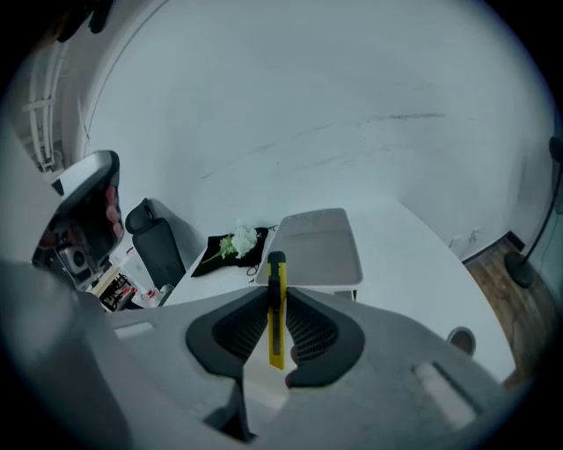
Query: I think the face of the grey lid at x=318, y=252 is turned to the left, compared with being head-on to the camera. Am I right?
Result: yes
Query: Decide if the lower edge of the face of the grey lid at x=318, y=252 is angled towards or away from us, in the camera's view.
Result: towards
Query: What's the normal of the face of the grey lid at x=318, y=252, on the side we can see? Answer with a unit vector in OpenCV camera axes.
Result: (-0.37, -0.79, -0.49)
